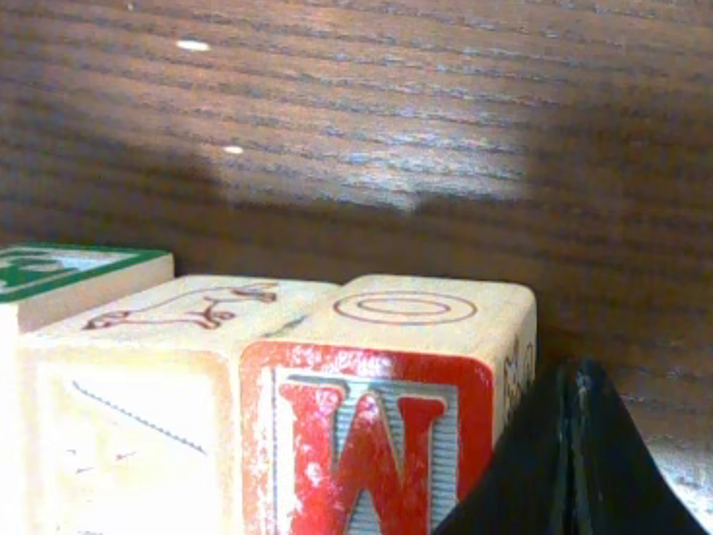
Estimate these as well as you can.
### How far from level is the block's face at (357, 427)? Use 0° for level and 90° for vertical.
2 deg.

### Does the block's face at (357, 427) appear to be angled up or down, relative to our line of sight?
Down.

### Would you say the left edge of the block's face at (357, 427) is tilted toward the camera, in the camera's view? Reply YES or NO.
NO

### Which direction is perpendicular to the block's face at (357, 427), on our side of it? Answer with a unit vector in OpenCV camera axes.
x=-0.39, y=0.20, z=-0.90

